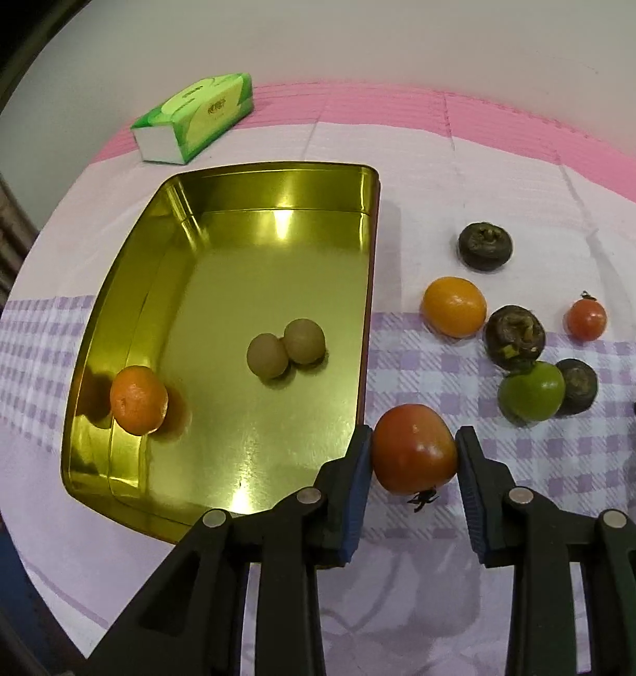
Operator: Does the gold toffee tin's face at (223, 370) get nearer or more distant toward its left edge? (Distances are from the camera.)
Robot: more distant
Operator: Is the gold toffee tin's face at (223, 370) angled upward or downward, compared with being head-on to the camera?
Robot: up
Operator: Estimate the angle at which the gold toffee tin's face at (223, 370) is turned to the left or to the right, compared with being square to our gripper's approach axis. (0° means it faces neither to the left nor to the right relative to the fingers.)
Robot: 11° right
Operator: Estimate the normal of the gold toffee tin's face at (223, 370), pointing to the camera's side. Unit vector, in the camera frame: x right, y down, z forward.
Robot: [-0.10, -0.41, -0.91]
